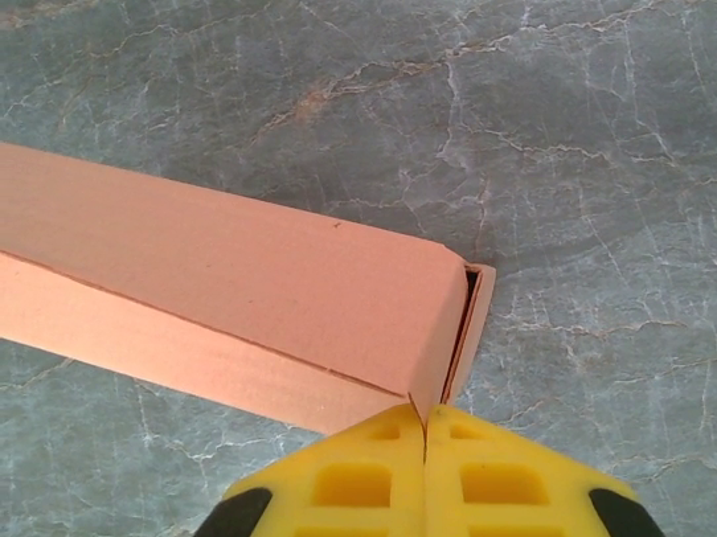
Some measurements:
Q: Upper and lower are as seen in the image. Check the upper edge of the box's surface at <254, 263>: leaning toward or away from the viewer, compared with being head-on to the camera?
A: away
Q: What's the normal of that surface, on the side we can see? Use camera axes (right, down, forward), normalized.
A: (-0.03, -0.74, -0.68)
